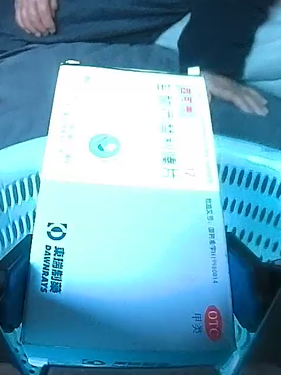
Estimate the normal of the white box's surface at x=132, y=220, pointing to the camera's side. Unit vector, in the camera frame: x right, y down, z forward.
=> [0.08, -0.52, -0.85]
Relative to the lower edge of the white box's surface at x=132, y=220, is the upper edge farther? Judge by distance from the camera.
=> yes
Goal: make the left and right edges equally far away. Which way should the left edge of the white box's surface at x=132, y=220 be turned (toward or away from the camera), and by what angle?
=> turn it 4 degrees away from the camera
